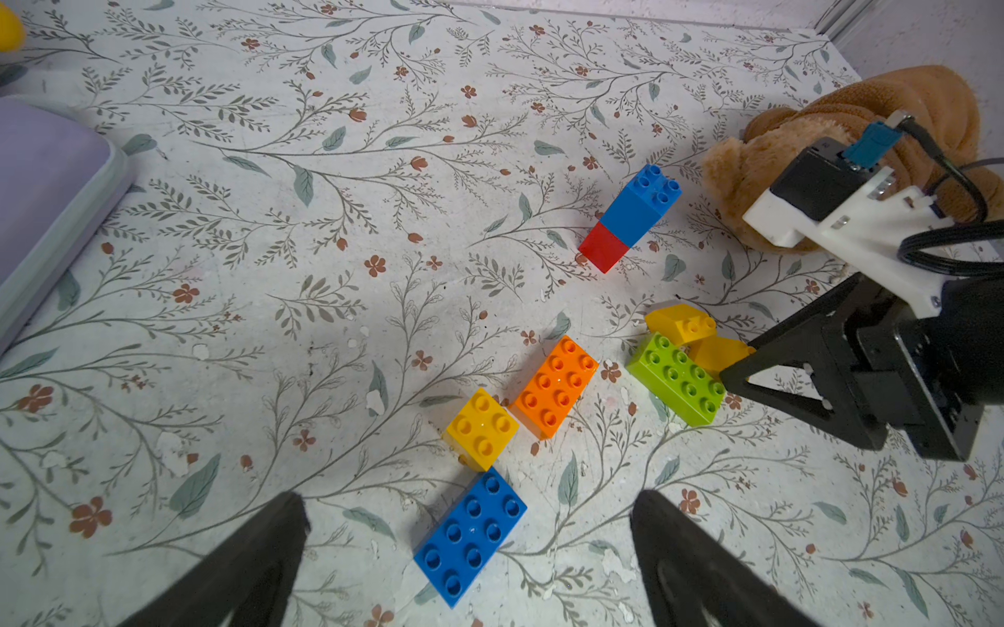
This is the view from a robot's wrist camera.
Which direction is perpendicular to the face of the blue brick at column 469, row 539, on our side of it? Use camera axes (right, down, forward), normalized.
[0.19, -0.40, -0.90]

